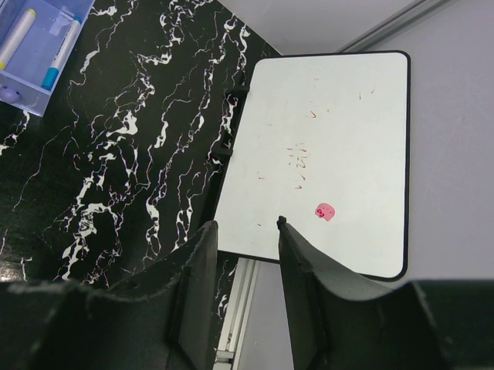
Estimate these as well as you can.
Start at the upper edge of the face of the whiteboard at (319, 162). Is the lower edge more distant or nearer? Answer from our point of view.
Nearer
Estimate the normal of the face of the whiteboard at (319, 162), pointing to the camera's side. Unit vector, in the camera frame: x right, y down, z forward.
x=-0.28, y=-0.42, z=-0.86
